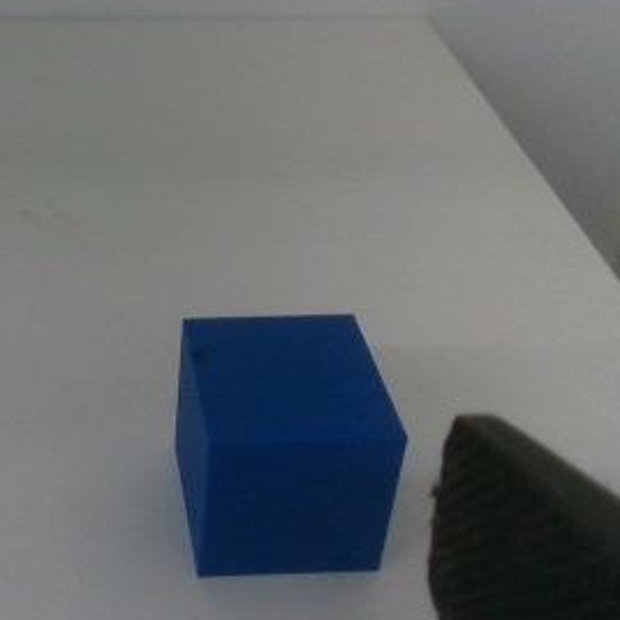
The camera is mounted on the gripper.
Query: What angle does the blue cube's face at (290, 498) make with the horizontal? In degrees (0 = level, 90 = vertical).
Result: 89 degrees
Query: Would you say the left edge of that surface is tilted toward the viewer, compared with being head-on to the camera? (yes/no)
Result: Yes
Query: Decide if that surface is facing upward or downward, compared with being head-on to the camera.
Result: Downward
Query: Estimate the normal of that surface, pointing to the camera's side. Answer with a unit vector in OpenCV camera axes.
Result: [0.23, 0.61, -0.76]
